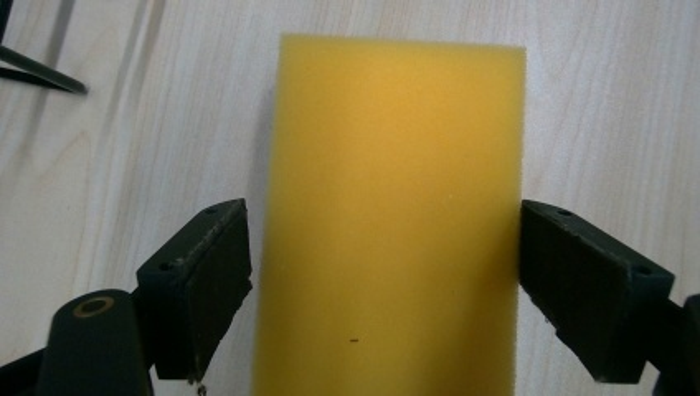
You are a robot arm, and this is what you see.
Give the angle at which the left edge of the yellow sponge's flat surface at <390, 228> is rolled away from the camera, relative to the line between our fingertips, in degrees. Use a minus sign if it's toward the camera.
0

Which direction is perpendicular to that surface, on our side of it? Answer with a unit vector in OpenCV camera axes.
(-0.01, -0.08, -1.00)

